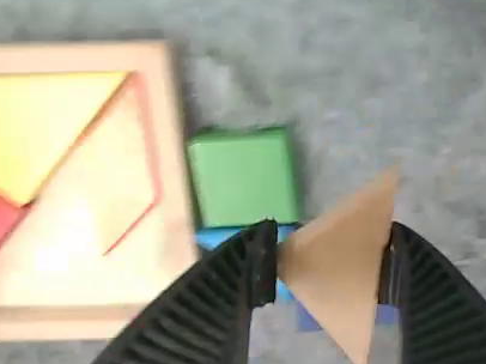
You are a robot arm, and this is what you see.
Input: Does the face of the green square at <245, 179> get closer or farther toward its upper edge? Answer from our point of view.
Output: Closer.
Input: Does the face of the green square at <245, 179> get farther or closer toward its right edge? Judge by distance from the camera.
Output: Closer.
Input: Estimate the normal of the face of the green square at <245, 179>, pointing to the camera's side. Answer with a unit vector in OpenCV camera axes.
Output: x=-0.17, y=0.38, z=-0.91
